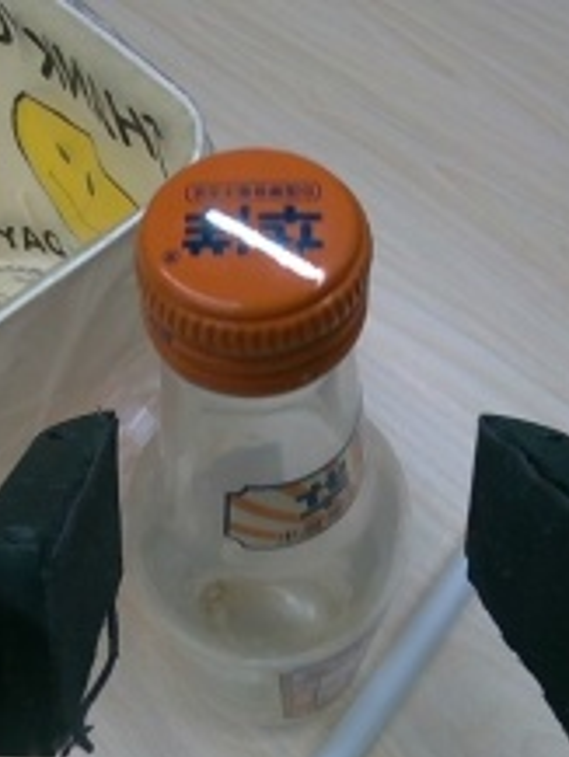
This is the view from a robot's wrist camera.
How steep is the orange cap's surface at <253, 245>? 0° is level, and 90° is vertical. 3 degrees
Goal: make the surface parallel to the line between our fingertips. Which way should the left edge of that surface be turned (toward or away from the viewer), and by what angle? Turn it toward the viewer by 5 degrees
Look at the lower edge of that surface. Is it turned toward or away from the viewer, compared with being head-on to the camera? Toward the viewer
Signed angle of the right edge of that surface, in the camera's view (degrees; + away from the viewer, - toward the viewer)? -4
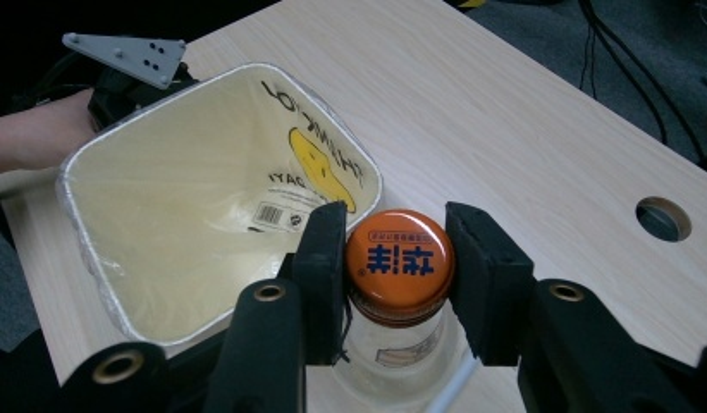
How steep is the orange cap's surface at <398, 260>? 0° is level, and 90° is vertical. 2 degrees
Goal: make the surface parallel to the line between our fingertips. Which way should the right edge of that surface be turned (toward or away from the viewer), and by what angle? Turn it away from the viewer by 2 degrees
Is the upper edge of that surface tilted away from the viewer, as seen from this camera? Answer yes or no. Yes
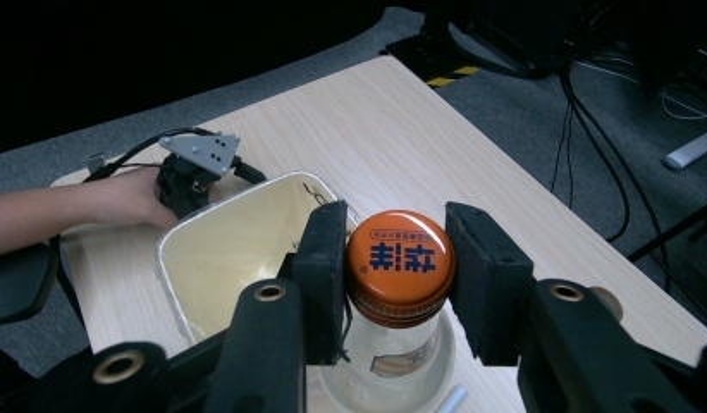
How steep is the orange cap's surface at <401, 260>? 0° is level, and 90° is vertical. 4 degrees
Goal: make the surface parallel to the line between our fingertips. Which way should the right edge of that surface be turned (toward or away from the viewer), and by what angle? Turn it toward the viewer by 1 degree
